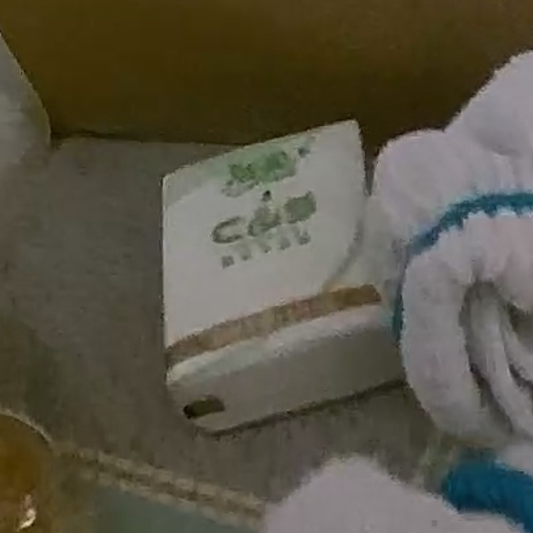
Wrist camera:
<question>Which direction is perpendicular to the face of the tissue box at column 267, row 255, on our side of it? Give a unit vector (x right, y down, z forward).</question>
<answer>x=-0.31, y=-0.68, z=-0.67</answer>
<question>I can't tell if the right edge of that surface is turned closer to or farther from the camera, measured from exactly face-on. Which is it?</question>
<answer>closer to the camera</answer>
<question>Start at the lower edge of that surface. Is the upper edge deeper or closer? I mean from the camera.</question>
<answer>deeper</answer>
